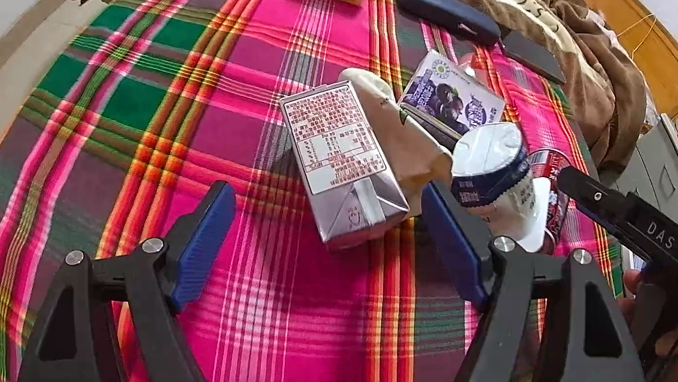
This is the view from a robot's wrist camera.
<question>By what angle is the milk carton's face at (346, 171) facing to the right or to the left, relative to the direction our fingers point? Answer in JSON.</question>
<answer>{"direction": "left", "degrees": 5}</answer>
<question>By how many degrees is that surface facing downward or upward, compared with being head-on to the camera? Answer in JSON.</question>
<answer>{"direction": "up", "degrees": 12}</answer>
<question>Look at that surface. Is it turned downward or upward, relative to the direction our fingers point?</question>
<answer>Up.</answer>
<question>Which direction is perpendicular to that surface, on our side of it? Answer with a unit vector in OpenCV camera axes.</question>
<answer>x=-0.02, y=-0.15, z=-0.99</answer>
